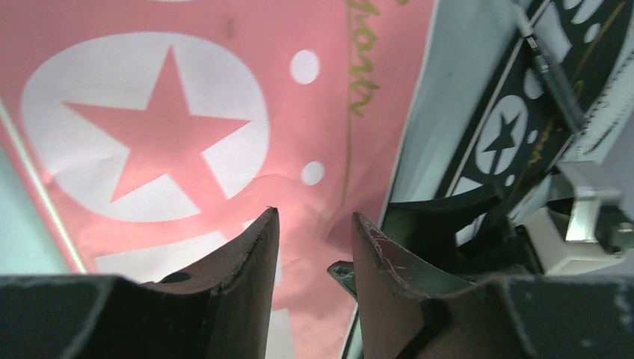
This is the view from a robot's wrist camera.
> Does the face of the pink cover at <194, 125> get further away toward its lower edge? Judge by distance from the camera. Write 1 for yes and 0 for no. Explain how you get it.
Normal (right, down, forward): (0.43, 0.39, -0.82)
Result: 1
